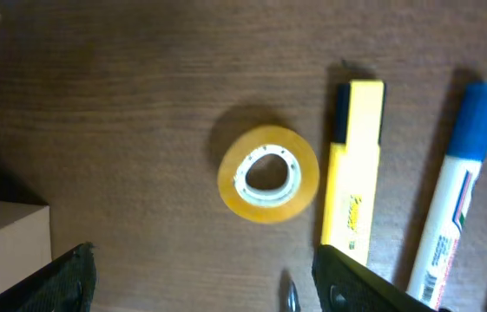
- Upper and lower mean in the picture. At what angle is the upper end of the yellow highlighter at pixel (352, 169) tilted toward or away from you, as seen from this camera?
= Toward by 14 deg
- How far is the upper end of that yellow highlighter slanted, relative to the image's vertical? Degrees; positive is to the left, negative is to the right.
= -6
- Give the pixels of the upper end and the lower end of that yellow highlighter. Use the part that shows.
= (362, 79) and (342, 259)
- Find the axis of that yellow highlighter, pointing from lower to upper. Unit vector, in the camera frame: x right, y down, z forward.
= (0.03, -0.98, -0.20)
